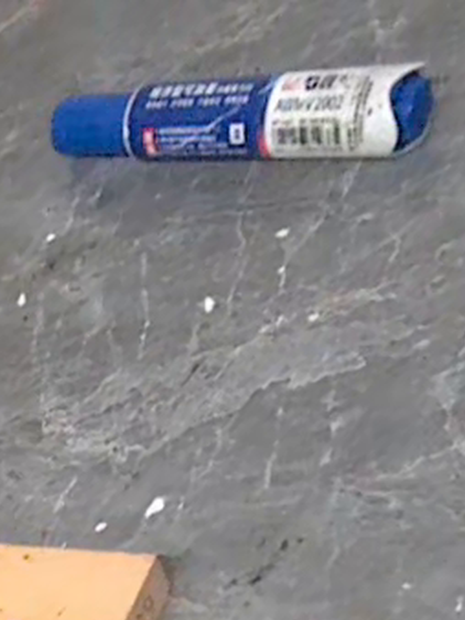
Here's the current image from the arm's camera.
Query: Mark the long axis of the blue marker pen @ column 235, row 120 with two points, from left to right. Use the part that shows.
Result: column 51, row 131 and column 433, row 107
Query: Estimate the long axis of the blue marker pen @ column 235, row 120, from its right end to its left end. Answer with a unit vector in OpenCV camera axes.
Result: x=-0.83, y=-0.10, z=0.54
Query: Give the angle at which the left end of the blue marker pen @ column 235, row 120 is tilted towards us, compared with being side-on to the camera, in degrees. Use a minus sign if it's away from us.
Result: -34
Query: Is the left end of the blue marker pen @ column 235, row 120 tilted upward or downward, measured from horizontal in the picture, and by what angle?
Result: Downward by 4°.
